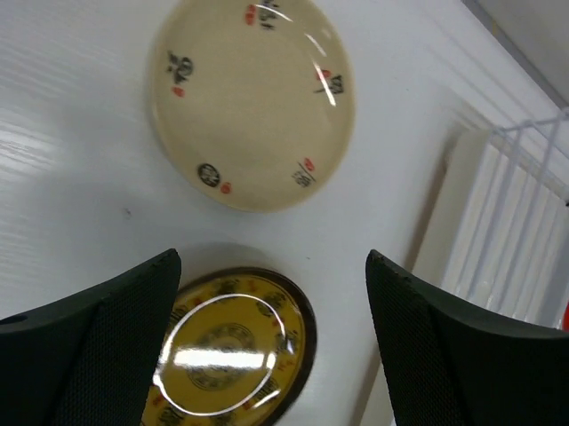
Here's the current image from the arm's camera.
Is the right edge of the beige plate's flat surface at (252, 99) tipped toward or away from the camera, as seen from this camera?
away from the camera
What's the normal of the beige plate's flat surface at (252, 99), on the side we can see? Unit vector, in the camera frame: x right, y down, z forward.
x=0.49, y=0.16, z=-0.86
